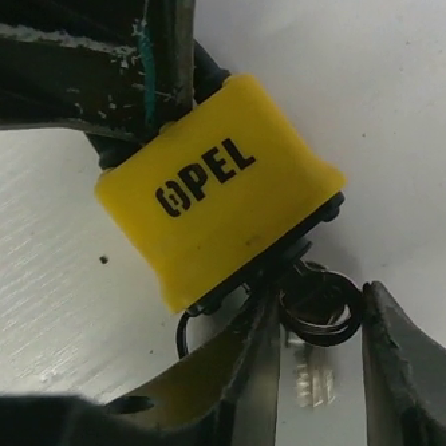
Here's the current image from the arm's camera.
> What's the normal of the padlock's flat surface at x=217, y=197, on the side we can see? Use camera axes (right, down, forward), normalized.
[-0.07, -0.06, -1.00]
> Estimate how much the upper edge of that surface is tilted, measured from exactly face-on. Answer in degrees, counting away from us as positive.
6
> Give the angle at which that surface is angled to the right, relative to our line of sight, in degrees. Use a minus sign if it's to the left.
-5
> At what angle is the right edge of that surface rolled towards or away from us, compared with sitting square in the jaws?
Away from us by 6 degrees.
